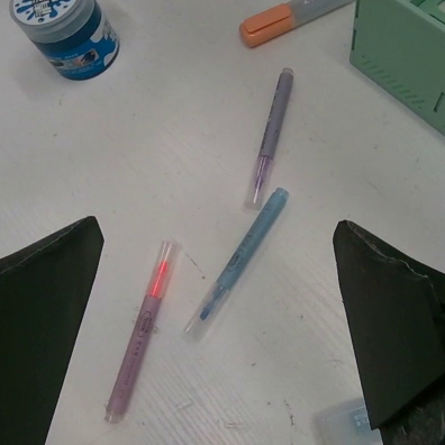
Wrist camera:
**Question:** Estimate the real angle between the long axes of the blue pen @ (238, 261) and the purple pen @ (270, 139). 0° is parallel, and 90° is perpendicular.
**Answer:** 18 deg.

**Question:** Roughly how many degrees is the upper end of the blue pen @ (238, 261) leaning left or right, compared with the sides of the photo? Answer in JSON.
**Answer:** {"direction": "right", "degrees": 33}

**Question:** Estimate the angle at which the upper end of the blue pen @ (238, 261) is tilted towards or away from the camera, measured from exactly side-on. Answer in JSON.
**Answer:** {"direction": "away", "degrees": 4}

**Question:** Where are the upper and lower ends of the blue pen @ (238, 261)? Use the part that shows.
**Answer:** (284, 189) and (190, 336)

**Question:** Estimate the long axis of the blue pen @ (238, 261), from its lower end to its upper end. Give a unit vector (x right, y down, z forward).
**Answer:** x=0.55, y=-0.83, z=0.12

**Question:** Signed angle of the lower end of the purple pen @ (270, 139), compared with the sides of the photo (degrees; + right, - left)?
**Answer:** -15

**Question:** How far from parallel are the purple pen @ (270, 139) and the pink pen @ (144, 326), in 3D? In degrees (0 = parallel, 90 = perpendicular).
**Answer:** 3 deg.

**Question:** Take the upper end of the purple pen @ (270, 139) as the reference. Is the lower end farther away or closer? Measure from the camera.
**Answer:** Closer.

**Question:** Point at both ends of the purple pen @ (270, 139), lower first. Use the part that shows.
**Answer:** (252, 207) and (289, 68)

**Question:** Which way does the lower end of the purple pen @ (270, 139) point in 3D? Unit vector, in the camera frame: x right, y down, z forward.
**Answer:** x=-0.27, y=0.94, z=-0.20

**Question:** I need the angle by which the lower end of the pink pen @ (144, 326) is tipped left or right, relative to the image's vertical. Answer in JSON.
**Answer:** {"direction": "left", "degrees": 18}

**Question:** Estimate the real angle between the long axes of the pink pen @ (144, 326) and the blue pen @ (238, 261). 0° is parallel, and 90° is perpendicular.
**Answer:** 18 deg.

